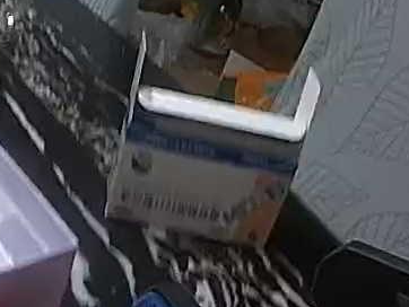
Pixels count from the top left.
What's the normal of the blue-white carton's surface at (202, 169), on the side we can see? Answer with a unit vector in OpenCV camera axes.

(0.06, 0.52, -0.85)

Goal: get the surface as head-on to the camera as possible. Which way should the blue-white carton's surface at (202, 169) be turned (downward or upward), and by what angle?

turn it 33 degrees upward

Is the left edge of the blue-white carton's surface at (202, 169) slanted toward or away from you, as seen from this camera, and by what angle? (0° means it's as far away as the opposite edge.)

4 degrees toward me

